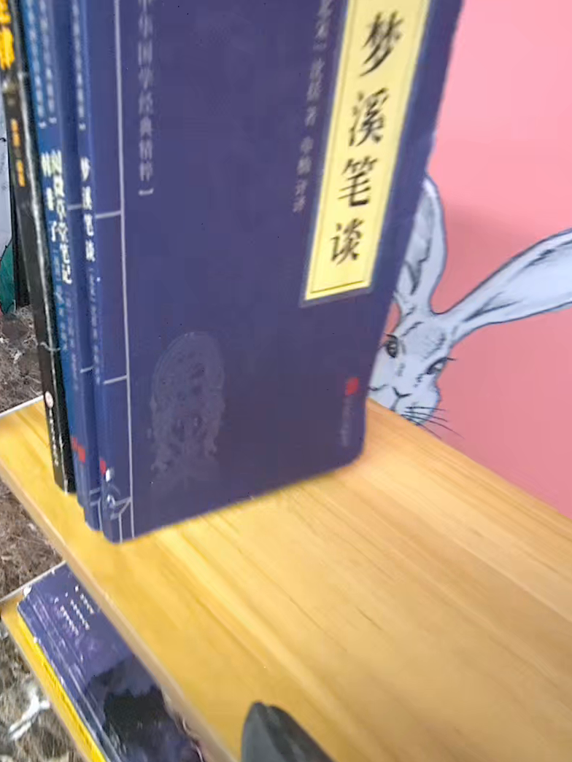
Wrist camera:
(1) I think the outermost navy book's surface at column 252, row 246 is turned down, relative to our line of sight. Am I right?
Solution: yep
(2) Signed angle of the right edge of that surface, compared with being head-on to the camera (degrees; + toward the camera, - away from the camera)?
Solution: -38
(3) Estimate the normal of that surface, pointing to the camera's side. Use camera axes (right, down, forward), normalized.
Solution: x=0.64, y=0.34, z=-0.69
